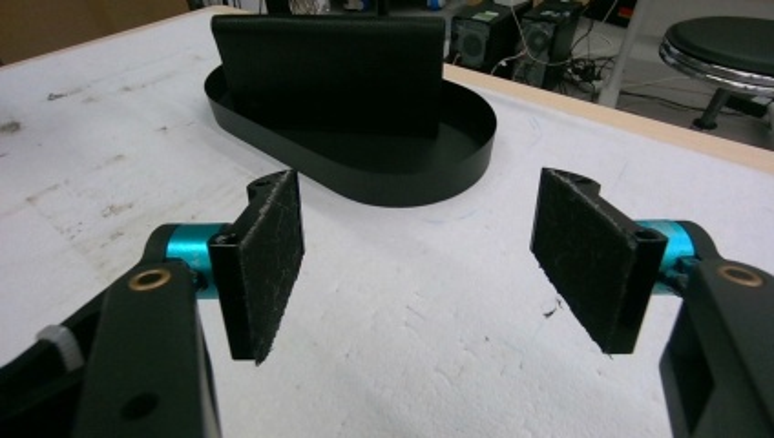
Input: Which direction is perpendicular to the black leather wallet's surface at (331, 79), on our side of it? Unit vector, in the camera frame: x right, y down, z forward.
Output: x=-0.16, y=0.64, z=-0.75
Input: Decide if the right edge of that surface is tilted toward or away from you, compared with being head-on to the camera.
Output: toward me
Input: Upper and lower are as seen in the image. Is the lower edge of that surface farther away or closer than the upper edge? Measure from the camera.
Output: farther away
